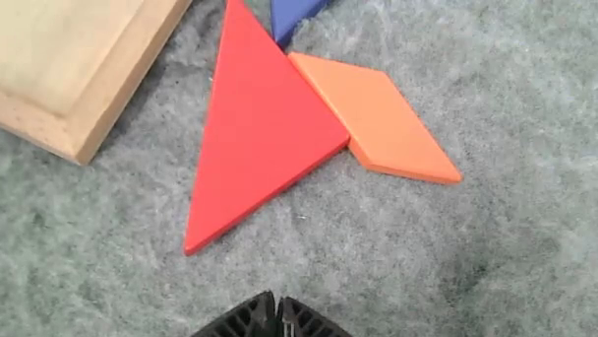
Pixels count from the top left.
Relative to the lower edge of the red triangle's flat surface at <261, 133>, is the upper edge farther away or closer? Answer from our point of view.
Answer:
Farther away
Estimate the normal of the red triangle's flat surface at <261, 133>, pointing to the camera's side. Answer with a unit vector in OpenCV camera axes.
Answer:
[0.17, -0.33, -0.93]
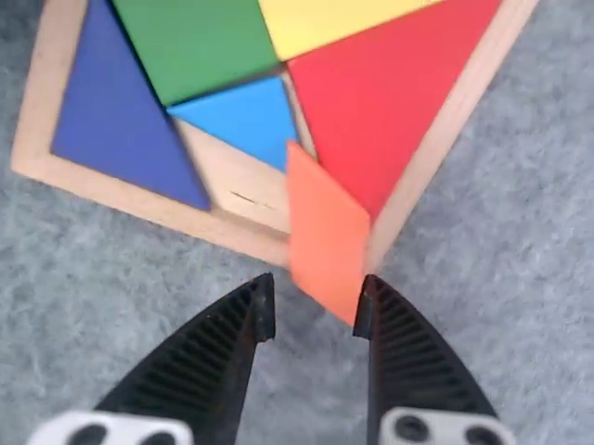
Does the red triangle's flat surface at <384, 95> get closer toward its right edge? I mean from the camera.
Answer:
No
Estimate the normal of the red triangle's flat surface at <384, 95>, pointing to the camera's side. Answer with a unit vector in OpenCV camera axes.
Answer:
[0.13, 0.39, -0.91]
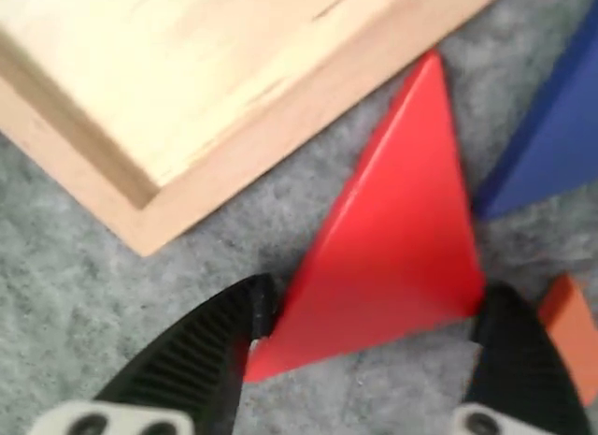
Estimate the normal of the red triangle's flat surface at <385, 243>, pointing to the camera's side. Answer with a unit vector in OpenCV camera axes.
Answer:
[0.04, 0.48, -0.88]
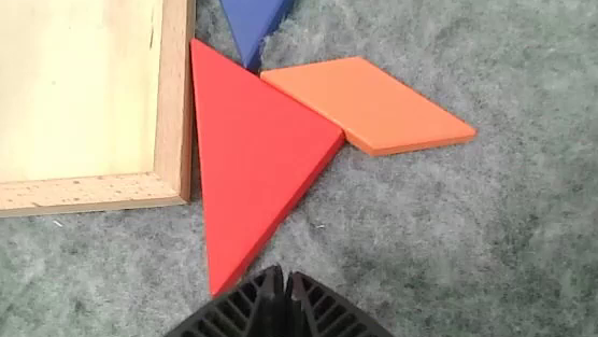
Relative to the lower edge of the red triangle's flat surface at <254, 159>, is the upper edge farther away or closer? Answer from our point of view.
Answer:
Farther away
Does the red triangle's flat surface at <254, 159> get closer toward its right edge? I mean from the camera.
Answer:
Yes
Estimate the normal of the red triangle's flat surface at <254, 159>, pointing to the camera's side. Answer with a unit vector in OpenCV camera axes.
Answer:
[-0.09, -0.37, -0.93]
